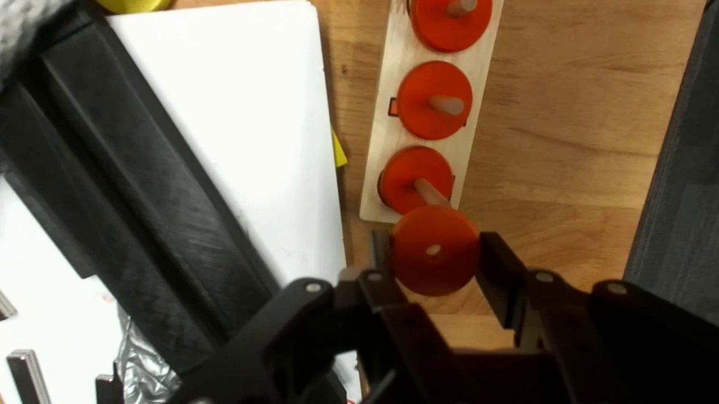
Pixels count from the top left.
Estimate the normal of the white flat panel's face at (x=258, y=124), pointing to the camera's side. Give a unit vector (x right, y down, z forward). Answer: x=0.09, y=0.31, z=-0.95
